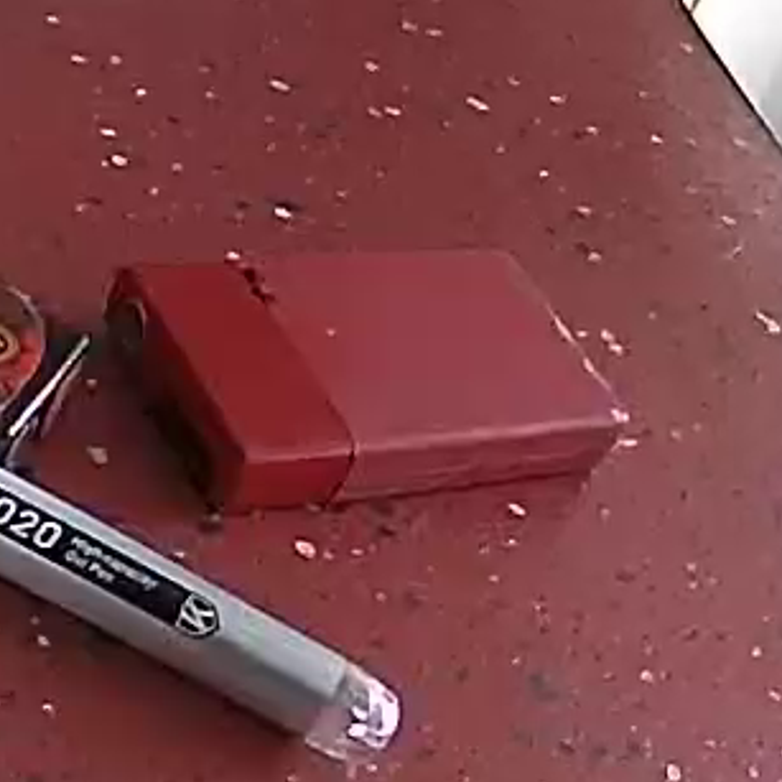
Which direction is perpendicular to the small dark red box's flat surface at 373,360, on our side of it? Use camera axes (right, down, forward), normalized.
x=0.44, y=-0.69, z=-0.58
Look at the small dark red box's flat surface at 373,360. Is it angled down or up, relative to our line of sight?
up
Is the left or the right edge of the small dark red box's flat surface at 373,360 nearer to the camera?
left
